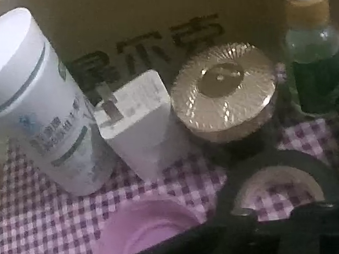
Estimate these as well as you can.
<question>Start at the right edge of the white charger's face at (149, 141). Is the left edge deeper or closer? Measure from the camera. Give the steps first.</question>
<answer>Normal (right, down, forward): (0.34, 0.64, -0.69)
Result: Closer</answer>
